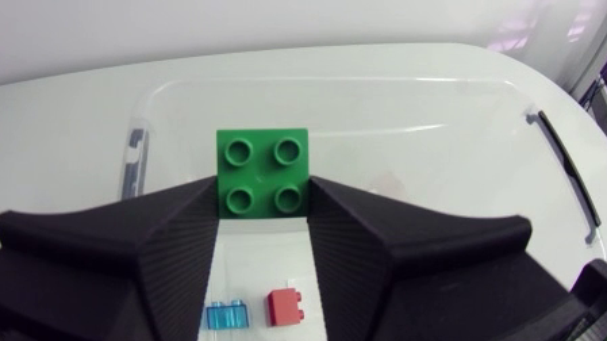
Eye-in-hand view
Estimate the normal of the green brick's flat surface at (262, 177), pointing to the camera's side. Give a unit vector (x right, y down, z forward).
[0.13, 0.14, -0.98]

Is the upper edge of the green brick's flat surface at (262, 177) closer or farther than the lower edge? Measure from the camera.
closer

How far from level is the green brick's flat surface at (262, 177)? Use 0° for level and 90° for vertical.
40°

